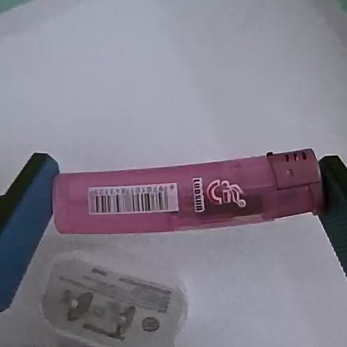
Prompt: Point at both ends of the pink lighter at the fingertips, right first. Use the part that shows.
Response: (x=320, y=175) and (x=53, y=207)

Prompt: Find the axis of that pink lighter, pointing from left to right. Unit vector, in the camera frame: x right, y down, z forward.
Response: (0.99, -0.12, -0.07)

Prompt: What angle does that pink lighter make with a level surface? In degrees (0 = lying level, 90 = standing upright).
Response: 1 deg

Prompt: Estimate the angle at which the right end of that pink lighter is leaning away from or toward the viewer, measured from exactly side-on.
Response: 3 deg toward the viewer

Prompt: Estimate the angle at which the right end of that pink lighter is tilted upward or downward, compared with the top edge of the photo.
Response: 7 deg upward

